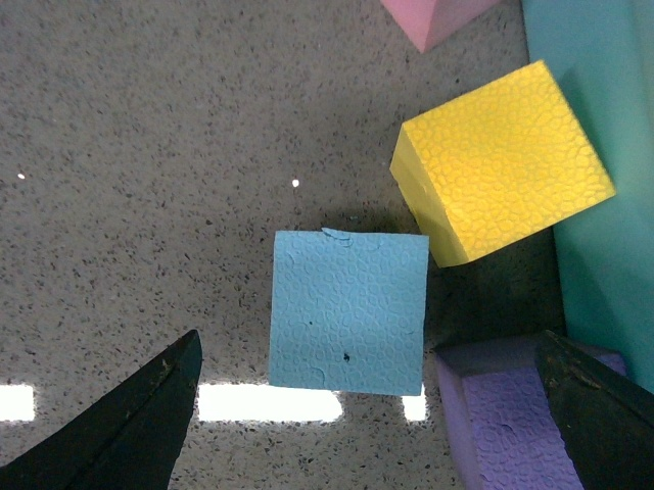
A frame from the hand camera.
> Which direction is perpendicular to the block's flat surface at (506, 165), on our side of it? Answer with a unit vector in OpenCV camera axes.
(-0.09, -0.09, -0.99)
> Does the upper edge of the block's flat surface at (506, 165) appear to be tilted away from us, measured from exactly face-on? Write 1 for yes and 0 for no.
1
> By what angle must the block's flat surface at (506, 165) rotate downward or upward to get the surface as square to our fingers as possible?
Turn it 35° down
